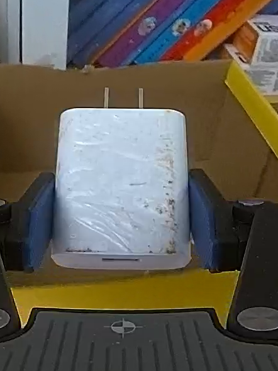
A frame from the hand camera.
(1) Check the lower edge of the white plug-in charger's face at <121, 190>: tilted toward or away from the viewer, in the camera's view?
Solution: Toward the viewer
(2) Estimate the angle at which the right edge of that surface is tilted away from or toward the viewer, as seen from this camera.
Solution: Toward the viewer by 2°
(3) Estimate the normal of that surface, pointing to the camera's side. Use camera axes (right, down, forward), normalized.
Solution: (0.00, -0.33, -0.94)
